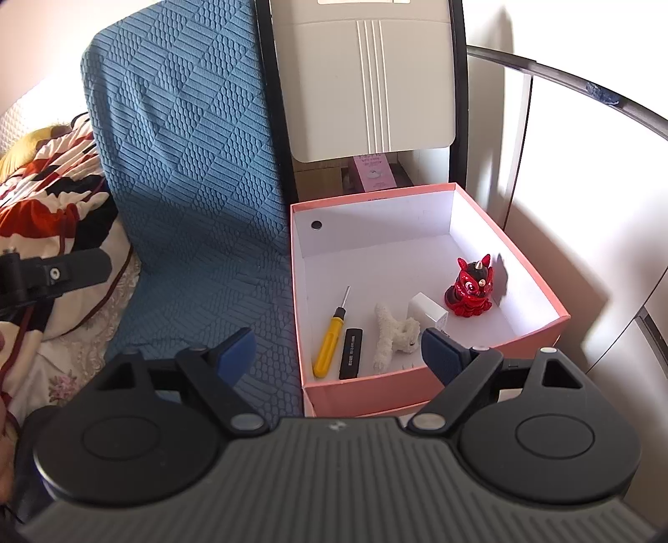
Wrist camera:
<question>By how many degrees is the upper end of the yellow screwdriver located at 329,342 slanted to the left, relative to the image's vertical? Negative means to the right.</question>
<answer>-19</answer>
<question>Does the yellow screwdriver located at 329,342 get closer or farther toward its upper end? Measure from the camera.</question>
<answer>farther</answer>
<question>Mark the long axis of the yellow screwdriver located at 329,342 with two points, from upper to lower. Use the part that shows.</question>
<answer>342,307 and 317,378</answer>
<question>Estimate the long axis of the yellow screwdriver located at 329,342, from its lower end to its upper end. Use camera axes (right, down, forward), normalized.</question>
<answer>(0.28, -0.70, 0.66)</answer>
